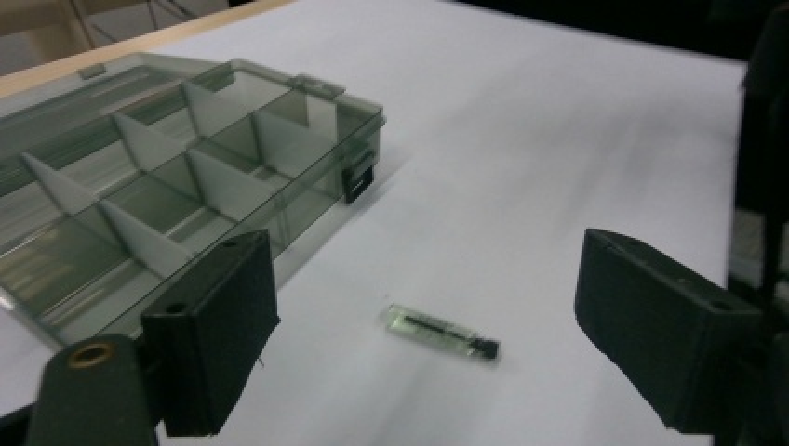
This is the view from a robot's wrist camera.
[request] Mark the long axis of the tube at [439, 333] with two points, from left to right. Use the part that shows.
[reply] [383, 314] and [498, 353]
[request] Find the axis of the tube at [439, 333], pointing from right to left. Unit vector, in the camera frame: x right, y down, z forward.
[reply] x=-0.93, y=-0.25, z=0.26
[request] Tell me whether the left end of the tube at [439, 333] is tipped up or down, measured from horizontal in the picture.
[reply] Up.
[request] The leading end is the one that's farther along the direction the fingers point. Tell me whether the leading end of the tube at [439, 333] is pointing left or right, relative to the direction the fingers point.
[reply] Left.
